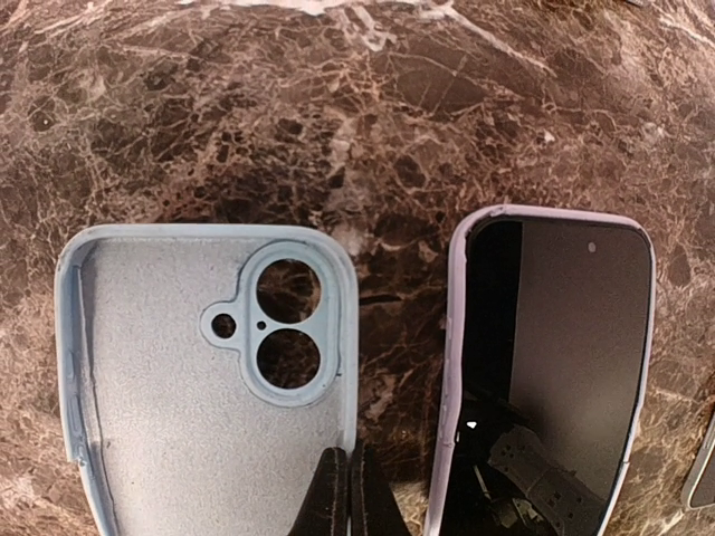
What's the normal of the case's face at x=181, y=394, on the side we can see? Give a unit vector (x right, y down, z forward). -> [0.06, -0.02, -1.00]
